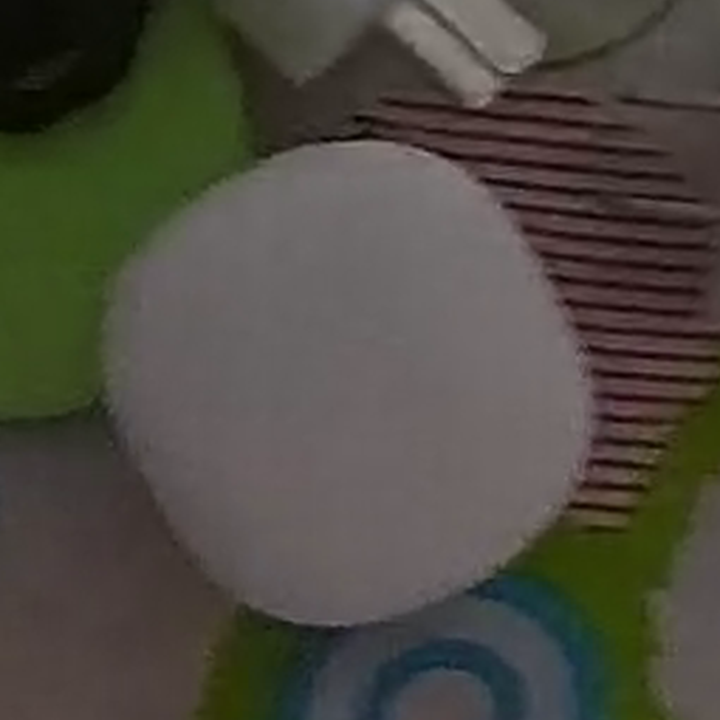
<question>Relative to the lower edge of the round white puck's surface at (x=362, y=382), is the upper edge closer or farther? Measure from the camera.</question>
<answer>Closer.</answer>
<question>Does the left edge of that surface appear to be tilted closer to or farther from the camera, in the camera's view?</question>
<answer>Closer.</answer>
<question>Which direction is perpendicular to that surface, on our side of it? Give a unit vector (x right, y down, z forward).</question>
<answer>[0.19, 0.17, -0.97]</answer>
